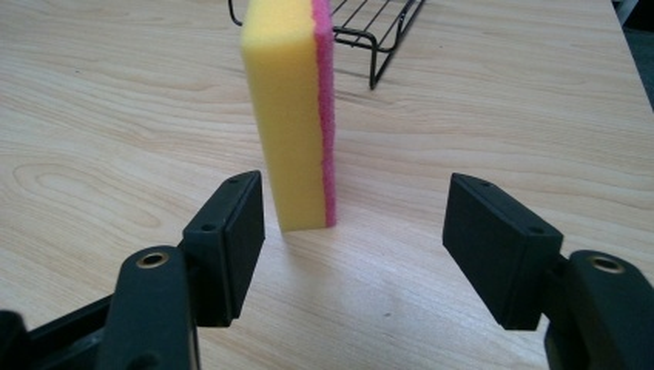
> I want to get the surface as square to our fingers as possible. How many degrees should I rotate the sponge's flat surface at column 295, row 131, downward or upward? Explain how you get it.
Normal (right, down, forward): x=0.06, y=0.76, z=-0.65
Fingers: x=-0.01, y=-0.31, z=0.95
Result: Turn it up by 32 degrees.
